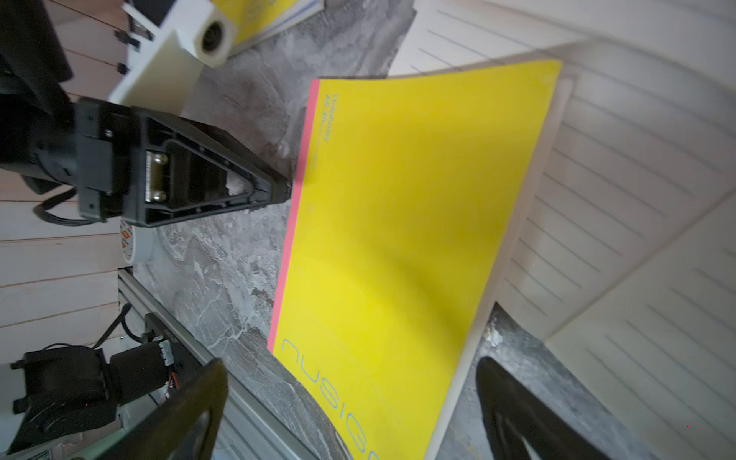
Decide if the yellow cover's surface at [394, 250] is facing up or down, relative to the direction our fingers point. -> up
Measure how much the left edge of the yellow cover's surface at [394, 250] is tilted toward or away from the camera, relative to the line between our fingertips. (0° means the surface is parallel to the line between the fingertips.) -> away by 38 degrees
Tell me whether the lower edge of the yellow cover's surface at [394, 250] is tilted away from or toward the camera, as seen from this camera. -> away
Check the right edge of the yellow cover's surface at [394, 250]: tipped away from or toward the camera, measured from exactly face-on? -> toward
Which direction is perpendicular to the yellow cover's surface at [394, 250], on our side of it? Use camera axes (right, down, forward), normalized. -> (-0.57, 0.07, -0.82)
